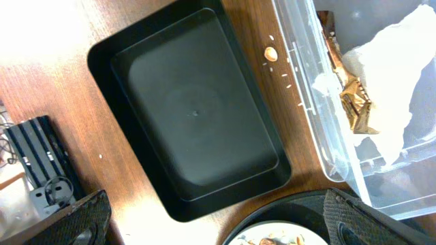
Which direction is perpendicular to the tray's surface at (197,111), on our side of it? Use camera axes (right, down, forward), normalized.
x=-0.05, y=0.20, z=-0.98
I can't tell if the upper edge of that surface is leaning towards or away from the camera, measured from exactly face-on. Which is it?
towards
